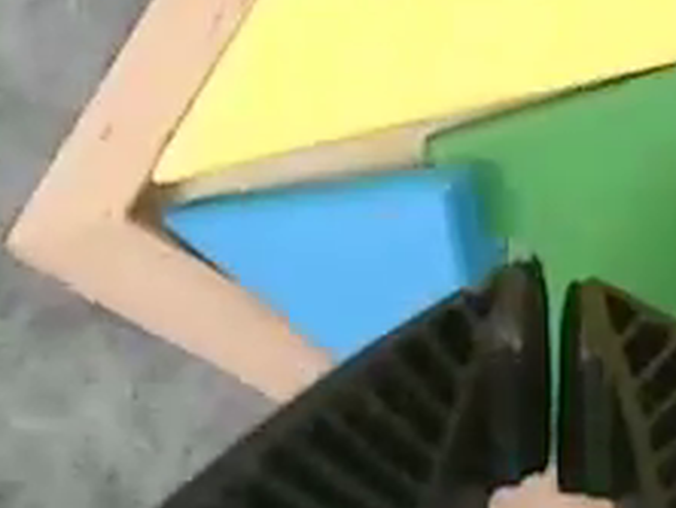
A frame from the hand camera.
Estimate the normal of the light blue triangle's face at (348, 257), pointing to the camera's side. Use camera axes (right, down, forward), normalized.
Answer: [-0.28, 0.30, -0.91]
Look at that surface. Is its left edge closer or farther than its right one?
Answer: Farther
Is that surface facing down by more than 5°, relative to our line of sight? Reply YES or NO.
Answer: YES
